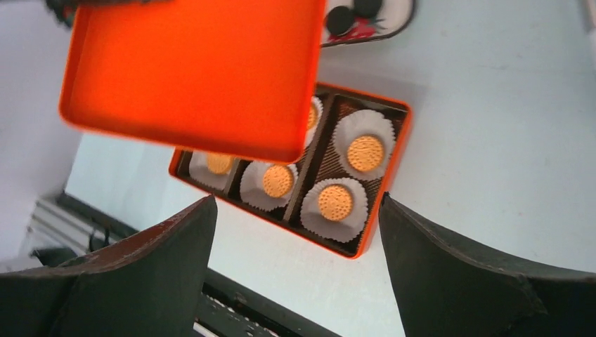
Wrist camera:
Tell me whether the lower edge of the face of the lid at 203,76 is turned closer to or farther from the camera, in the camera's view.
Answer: closer
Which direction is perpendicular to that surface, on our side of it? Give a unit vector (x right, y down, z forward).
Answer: [0.21, -0.08, -0.97]
